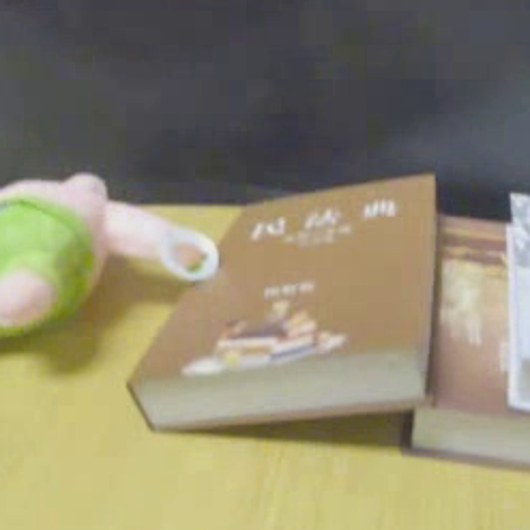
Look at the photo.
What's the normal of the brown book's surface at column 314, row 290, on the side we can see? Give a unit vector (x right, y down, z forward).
x=-0.30, y=-0.87, z=-0.40
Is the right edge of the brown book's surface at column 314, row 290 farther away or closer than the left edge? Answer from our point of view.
closer
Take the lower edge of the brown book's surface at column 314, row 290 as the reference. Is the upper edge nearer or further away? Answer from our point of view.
further away
